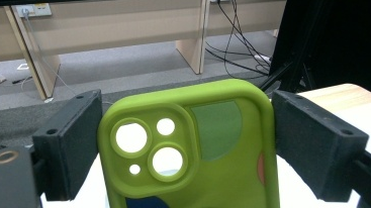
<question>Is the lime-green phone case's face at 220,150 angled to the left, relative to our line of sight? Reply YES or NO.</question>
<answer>NO</answer>
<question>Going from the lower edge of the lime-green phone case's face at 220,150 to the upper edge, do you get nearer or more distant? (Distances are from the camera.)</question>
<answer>nearer</answer>
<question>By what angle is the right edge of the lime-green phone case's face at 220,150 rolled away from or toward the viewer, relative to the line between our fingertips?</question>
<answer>away by 2 degrees</answer>
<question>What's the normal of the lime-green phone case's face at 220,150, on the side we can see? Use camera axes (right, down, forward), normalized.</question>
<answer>x=0.12, y=0.21, z=-0.97</answer>
